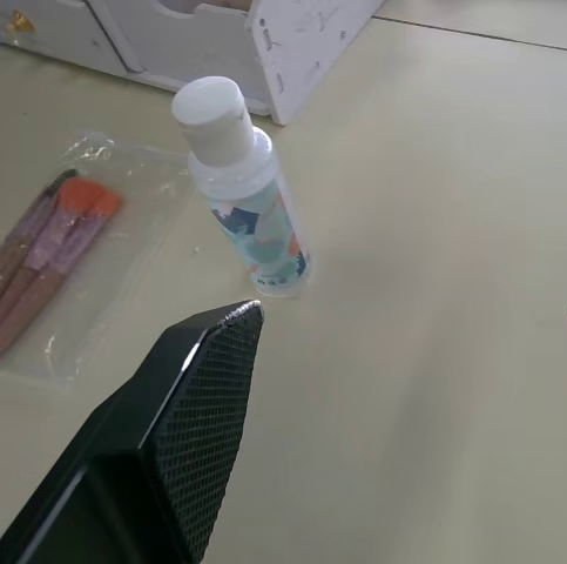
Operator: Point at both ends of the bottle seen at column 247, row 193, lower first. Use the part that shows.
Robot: column 292, row 294 and column 197, row 80
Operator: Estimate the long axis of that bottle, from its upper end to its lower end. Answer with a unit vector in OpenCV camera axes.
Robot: [0.28, 0.62, 0.74]
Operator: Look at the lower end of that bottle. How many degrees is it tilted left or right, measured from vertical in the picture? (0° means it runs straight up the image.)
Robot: Right by 24°.
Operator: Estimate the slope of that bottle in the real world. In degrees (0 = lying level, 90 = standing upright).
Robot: 82°.
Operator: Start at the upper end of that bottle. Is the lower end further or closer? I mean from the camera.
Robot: Further.
